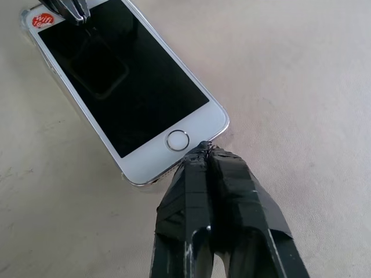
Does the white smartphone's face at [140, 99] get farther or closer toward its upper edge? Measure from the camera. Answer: farther
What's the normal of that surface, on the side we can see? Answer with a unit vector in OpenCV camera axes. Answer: x=0.06, y=-0.33, z=-0.94
